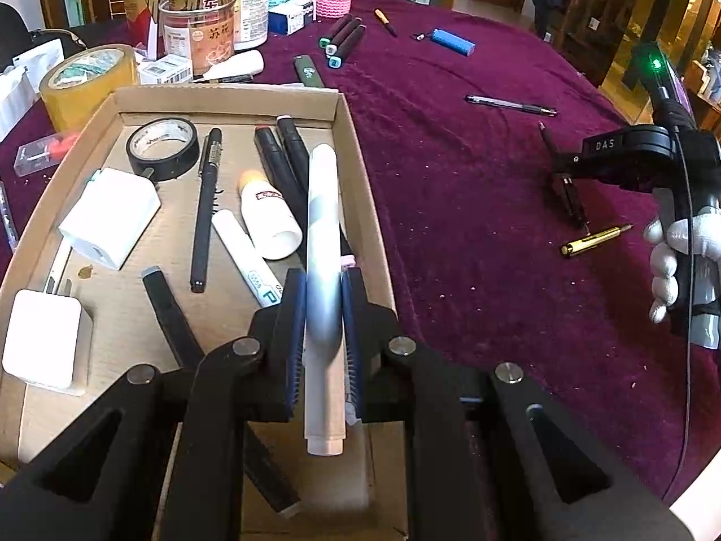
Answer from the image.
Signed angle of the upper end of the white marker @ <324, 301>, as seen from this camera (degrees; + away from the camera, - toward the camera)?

25

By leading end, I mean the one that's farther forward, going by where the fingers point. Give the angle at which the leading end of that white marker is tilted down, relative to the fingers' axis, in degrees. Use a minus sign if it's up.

-35

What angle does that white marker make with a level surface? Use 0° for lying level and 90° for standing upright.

5 degrees

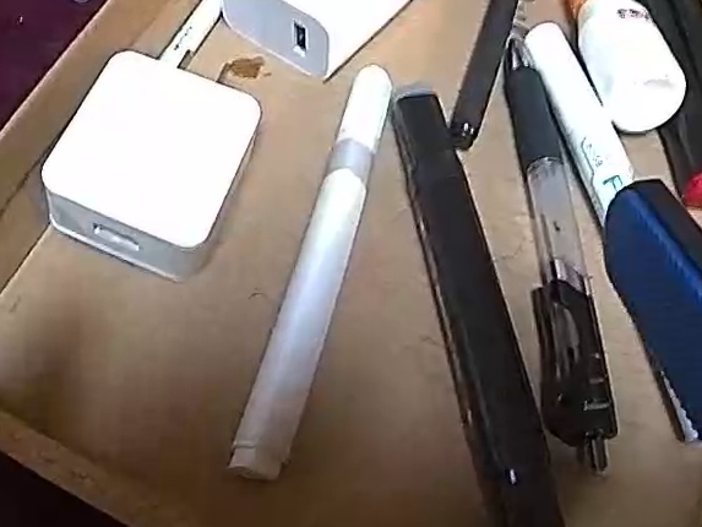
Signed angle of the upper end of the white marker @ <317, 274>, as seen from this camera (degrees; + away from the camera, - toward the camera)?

27

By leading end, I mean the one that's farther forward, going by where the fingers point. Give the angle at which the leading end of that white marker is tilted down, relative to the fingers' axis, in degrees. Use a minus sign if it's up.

-26

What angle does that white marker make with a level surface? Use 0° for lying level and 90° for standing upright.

2 degrees

